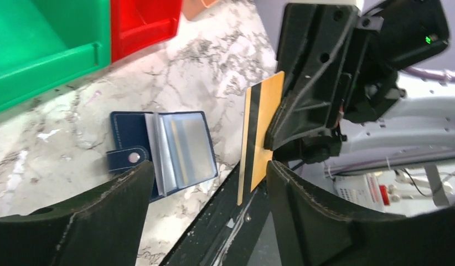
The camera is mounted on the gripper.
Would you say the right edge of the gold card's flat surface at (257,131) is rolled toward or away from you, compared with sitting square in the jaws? Away
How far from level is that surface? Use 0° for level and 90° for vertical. 28°
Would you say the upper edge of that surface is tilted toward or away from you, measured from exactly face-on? Toward
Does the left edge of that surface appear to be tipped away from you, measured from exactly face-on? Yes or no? No
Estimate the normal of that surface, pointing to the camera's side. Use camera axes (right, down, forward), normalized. [0.84, 0.25, -0.48]
